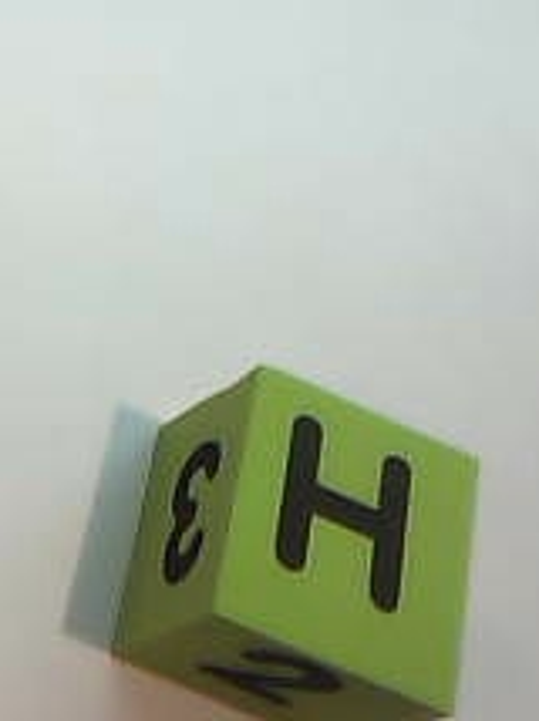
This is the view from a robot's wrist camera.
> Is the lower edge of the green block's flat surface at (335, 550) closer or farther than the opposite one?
closer
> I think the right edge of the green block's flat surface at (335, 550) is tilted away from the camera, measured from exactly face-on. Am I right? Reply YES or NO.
YES
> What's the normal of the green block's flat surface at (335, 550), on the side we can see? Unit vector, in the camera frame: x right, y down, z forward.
(0.47, -0.31, -0.83)
